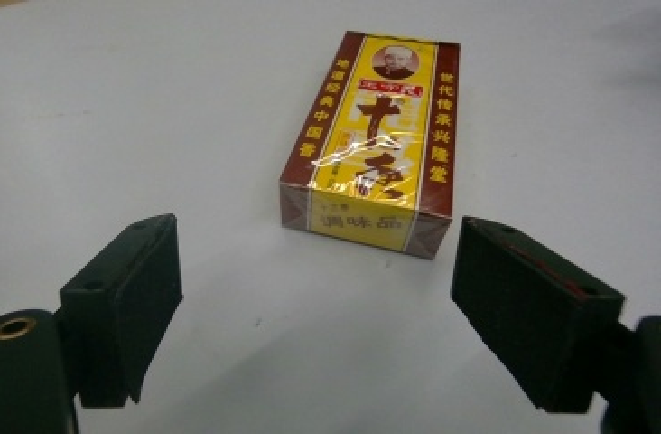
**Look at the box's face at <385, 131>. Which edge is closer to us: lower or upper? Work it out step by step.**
Normal (right, down, forward): x=0.07, y=-0.63, z=-0.77
Result: the lower edge

